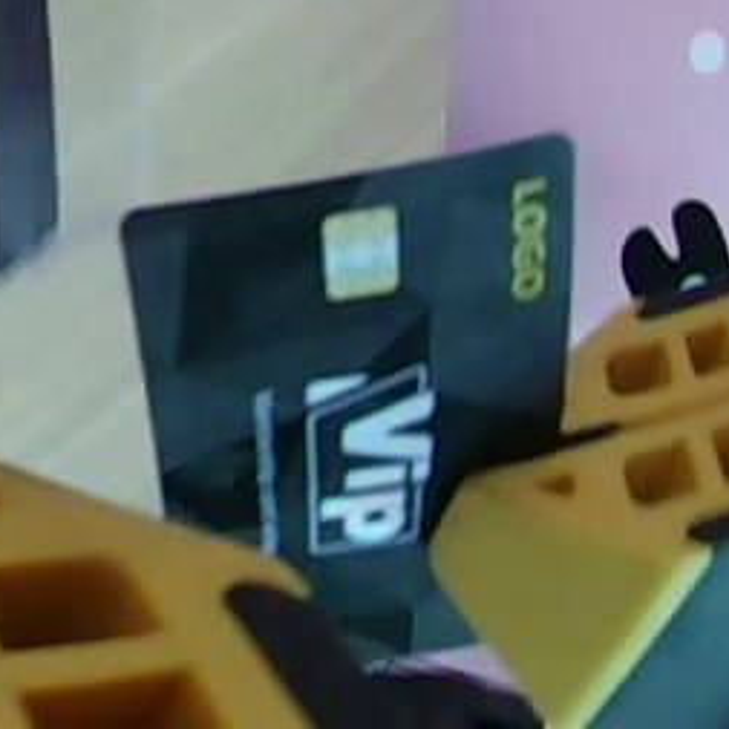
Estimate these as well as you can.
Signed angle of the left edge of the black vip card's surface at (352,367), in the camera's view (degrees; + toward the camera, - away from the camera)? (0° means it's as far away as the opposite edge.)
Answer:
-2
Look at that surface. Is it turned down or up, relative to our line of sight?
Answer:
Down.
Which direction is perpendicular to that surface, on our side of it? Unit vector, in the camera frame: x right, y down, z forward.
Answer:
x=-0.02, y=0.57, z=-0.82
